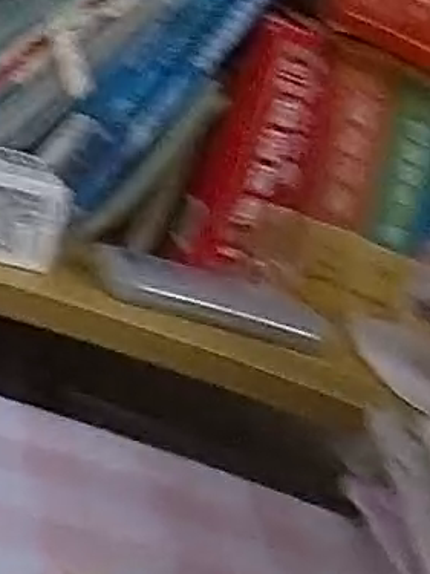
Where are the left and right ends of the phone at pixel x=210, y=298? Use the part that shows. x=91, y=267 and x=328, y=331
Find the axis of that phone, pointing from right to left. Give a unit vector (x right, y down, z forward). (-0.84, -0.18, -0.52)
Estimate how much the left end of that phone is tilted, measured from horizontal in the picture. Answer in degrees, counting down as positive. -15
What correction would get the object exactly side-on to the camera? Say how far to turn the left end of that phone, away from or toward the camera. turn it away from the camera by 32 degrees
